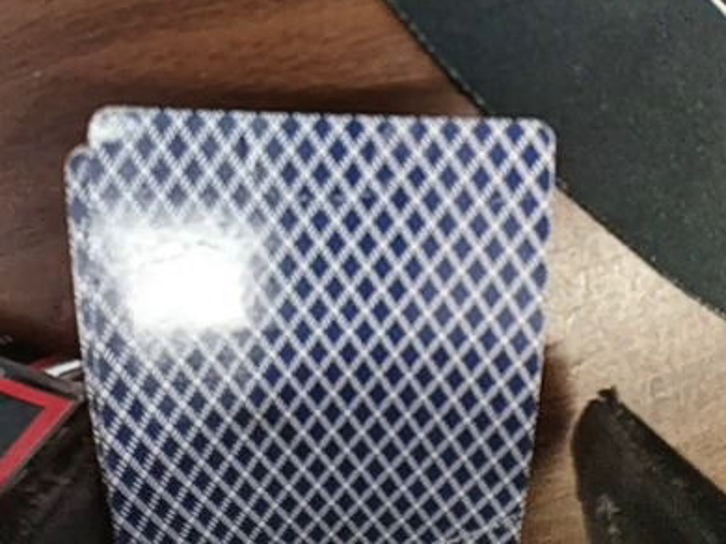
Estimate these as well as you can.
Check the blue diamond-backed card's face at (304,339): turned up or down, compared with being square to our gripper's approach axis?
Up.
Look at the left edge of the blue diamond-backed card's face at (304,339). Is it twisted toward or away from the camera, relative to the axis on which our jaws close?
Toward.
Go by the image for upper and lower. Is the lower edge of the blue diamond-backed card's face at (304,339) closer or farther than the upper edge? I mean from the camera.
Farther.
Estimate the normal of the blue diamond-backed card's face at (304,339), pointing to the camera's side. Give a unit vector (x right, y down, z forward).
x=0.13, y=0.22, z=-0.97
